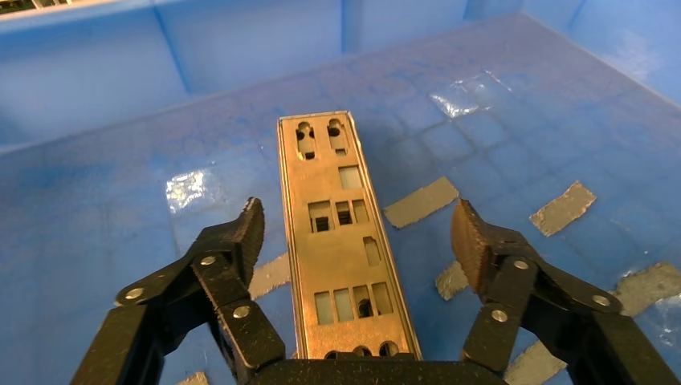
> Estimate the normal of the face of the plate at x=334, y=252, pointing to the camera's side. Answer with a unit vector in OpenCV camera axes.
(0.01, -0.62, -0.78)
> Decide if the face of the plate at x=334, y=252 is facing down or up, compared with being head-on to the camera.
Up.
